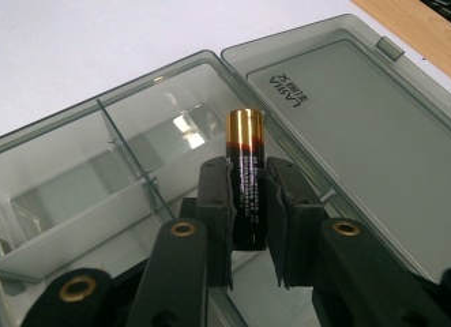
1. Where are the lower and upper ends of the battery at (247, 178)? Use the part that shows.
(251, 250) and (243, 109)
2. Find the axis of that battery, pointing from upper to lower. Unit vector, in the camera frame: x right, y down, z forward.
x=0.04, y=0.97, z=-0.24
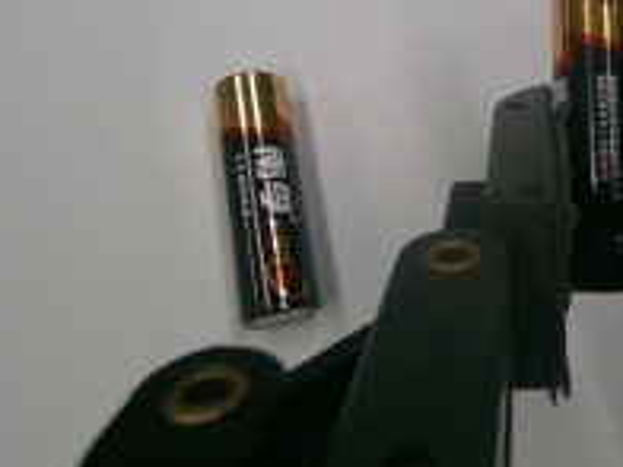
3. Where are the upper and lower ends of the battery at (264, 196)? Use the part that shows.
(248, 71) and (281, 323)
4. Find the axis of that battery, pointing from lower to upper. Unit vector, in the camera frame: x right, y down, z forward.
x=-0.17, y=-0.95, z=0.25
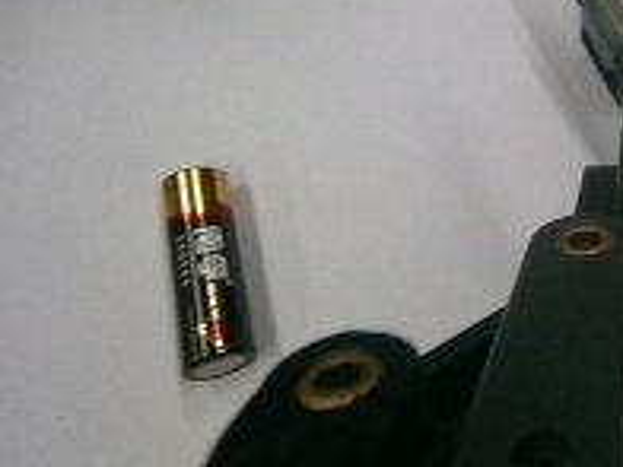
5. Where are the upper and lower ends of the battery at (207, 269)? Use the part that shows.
(191, 168) and (224, 374)
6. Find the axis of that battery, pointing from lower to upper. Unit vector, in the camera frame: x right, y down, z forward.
x=-0.23, y=-0.89, z=0.40
